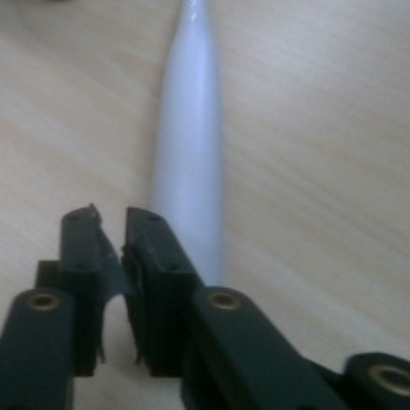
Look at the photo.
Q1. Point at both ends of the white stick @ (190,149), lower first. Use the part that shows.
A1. (191,284) and (189,0)

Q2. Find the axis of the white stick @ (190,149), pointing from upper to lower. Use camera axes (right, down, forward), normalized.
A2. x=0.02, y=0.87, z=-0.50

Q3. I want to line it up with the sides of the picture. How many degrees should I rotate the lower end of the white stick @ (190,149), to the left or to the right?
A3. 0 deg

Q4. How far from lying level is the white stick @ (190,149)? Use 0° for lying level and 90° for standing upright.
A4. 1 deg

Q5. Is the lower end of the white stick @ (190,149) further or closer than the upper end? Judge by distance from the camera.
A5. closer

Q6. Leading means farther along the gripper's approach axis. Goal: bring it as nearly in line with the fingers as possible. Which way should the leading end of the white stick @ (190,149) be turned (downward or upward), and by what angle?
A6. turn it down by 44 deg

